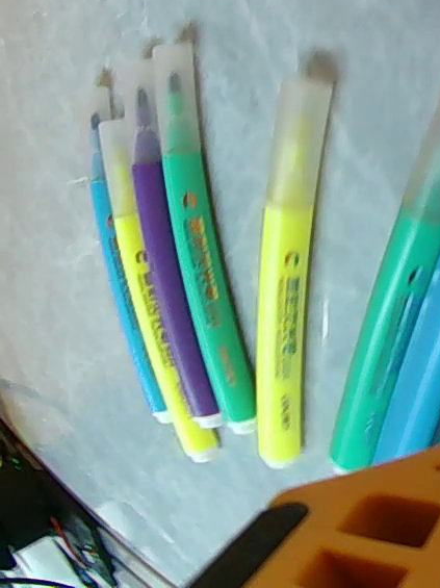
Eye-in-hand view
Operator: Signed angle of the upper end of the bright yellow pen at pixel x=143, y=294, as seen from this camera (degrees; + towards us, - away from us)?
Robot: 4
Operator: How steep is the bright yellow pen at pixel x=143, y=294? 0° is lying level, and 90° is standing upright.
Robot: 2°.
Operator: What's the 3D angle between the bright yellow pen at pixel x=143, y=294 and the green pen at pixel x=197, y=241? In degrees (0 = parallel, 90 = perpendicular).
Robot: 4°.
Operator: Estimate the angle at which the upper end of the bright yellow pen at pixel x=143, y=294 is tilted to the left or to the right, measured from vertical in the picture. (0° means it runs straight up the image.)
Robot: To the left by 15°.
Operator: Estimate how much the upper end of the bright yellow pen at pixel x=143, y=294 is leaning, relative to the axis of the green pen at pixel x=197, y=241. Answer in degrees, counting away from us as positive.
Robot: 4
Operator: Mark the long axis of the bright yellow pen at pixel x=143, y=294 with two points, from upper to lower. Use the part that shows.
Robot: x=110, y=119 and x=200, y=463
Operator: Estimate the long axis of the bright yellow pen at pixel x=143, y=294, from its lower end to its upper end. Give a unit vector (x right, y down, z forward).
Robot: (-0.24, -0.97, -0.08)
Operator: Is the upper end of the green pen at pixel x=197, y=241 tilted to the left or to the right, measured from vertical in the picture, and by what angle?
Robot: To the left by 11°.
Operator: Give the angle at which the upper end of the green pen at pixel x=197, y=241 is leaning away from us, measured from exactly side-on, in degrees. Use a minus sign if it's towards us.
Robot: -4
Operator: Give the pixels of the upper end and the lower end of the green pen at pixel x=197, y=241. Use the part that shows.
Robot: x=172, y=44 and x=249, y=432
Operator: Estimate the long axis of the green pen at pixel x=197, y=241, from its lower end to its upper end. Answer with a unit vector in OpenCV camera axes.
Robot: (-0.20, -0.97, -0.15)
